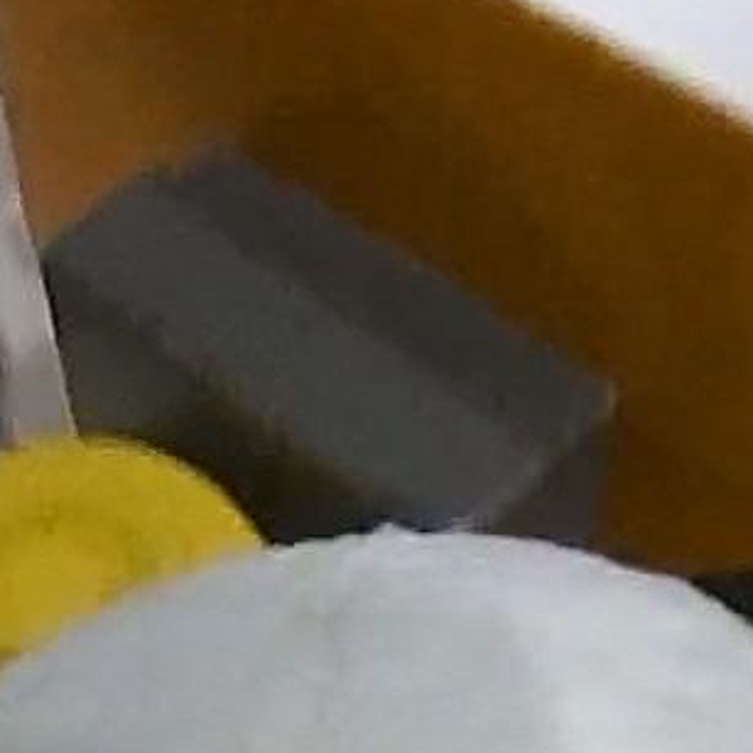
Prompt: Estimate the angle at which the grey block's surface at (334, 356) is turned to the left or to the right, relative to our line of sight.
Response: 3 degrees to the left.

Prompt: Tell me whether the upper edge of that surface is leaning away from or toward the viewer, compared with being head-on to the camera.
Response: Away from the viewer.

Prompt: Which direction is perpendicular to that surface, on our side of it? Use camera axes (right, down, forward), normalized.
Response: x=-0.02, y=-0.67, z=-0.74

